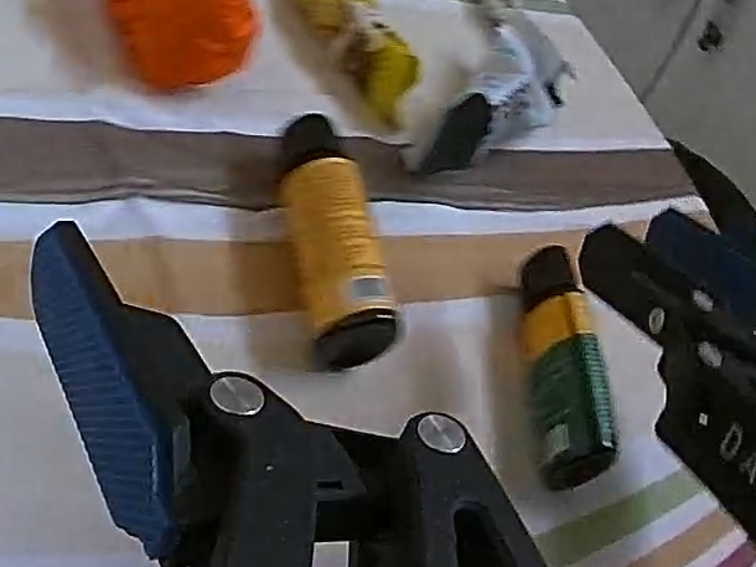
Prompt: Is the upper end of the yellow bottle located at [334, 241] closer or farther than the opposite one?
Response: farther

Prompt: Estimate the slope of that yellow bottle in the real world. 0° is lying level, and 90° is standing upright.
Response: 0°

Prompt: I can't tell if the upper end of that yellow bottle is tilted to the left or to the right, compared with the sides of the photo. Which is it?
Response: left

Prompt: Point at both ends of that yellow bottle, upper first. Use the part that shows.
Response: [301, 117] and [358, 366]

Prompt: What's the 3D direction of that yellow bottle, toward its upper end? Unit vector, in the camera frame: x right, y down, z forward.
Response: [-0.25, -0.83, 0.50]

